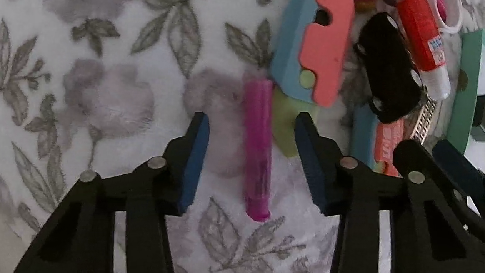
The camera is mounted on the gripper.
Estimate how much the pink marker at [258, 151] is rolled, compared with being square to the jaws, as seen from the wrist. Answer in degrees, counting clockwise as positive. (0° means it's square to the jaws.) 0
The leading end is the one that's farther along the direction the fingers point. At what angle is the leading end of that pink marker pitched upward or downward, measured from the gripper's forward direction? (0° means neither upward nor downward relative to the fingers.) Upward by 69°
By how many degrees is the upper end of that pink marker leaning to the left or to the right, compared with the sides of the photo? To the right by 1°
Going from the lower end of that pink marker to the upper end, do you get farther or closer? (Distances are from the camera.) Closer
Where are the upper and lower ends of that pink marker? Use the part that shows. [258, 79] and [257, 221]
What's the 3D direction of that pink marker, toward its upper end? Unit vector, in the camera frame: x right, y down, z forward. (0.00, -0.98, -0.22)
